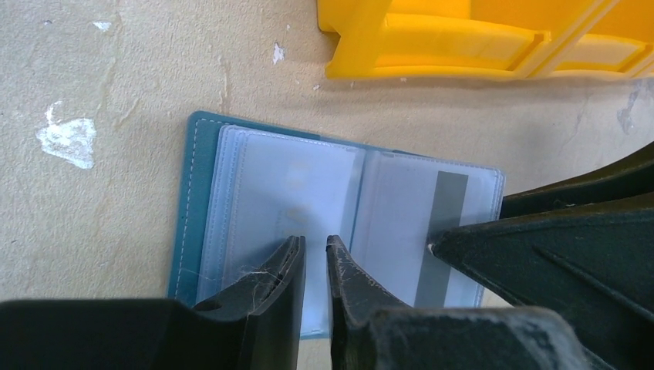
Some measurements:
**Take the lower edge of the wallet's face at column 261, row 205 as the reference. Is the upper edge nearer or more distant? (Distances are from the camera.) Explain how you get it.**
Normal (right, down, forward): (0.43, 0.15, -0.89)
Result: nearer

